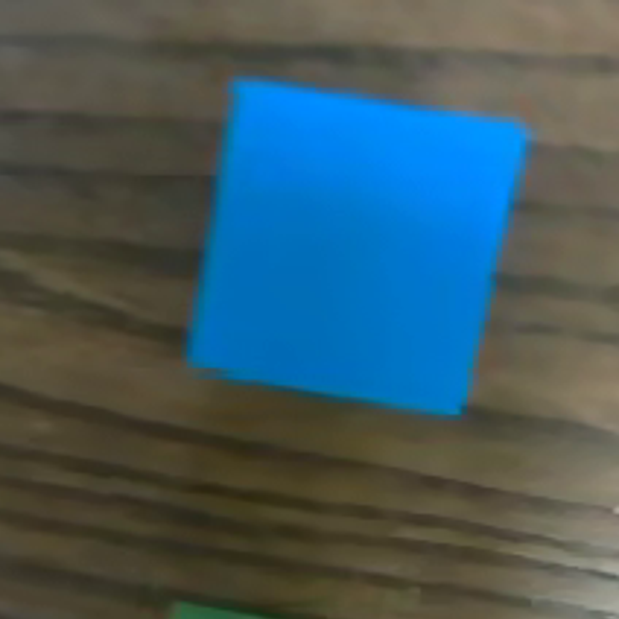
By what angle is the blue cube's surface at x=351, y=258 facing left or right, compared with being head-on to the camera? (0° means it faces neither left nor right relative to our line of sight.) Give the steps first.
Normal (right, down, forward): (0.03, -0.02, -1.00)
Result: Right by 4 degrees.

